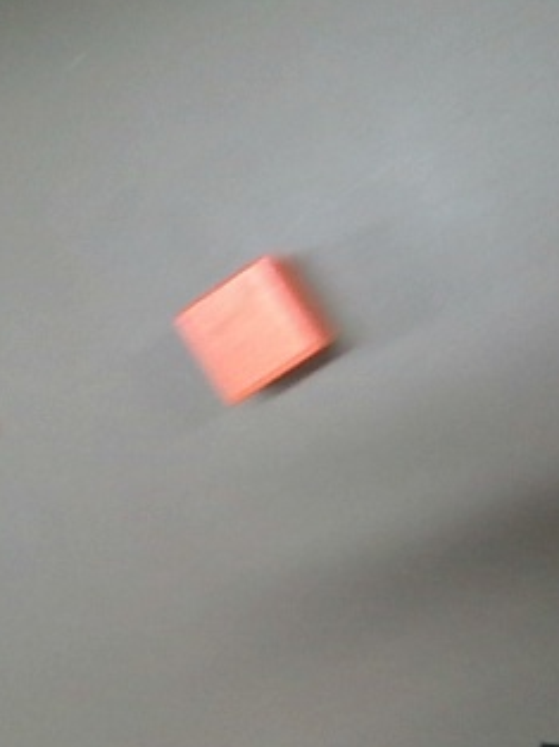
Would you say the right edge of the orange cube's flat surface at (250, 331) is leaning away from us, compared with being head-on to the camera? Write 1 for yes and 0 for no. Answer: 0
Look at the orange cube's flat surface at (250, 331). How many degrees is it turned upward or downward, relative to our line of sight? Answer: 4° downward
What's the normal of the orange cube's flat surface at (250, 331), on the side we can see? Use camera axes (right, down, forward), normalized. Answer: [-0.22, 0.12, -0.97]
